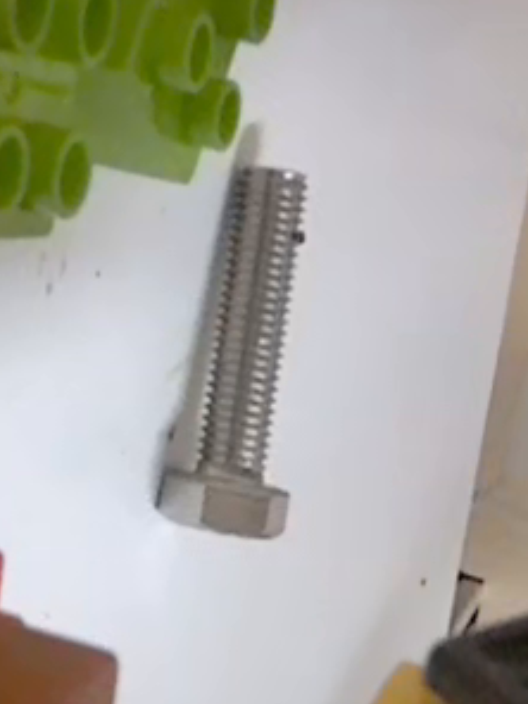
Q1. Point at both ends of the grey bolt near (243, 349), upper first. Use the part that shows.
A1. (271, 163) and (215, 533)

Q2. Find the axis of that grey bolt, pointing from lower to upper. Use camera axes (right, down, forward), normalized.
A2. x=0.16, y=-0.99, z=0.04

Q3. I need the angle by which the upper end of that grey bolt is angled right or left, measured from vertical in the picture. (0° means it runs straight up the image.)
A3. 9 degrees right

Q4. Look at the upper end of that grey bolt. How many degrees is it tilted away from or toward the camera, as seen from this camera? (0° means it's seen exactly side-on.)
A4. 2 degrees away

